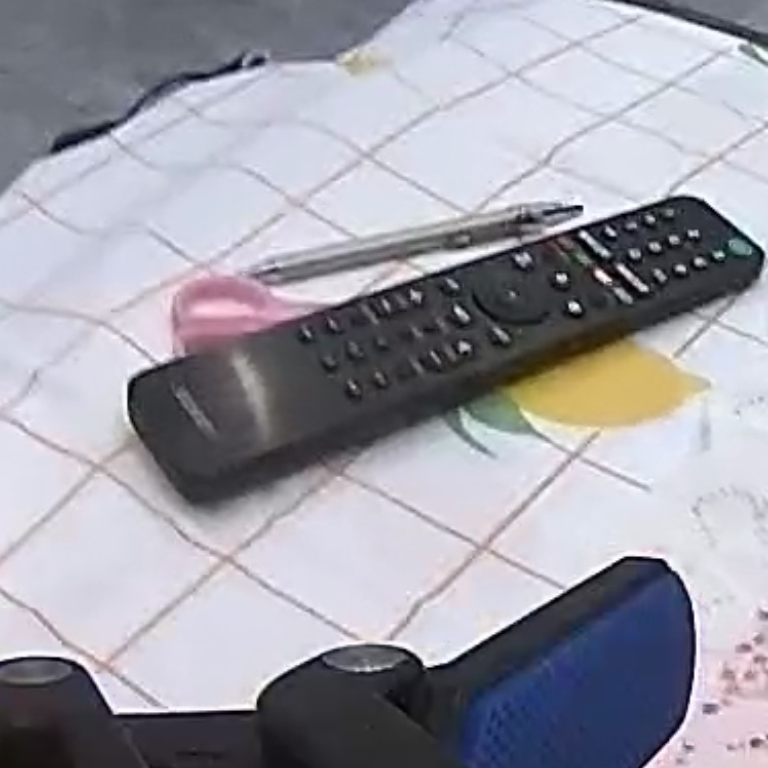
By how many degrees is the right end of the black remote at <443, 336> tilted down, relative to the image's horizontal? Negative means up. -21
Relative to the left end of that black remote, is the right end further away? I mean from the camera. Yes
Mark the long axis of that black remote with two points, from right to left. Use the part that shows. <751, 222> and <141, 452>
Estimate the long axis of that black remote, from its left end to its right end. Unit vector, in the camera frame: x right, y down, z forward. [0.83, -0.32, 0.46]
